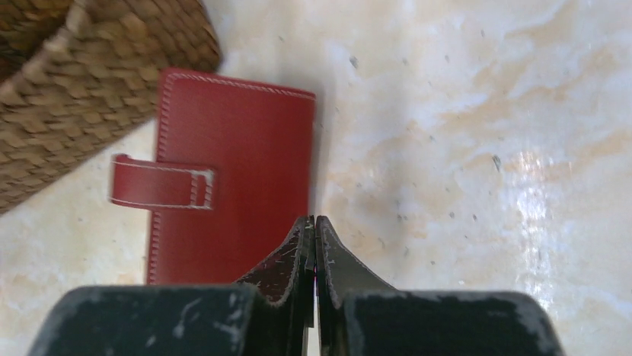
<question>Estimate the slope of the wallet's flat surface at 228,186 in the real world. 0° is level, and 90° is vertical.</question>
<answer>39 degrees.</answer>
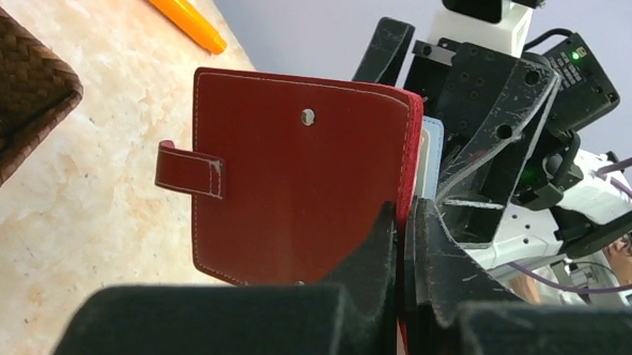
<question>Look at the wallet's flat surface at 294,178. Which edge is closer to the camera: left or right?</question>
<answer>The right edge.</answer>
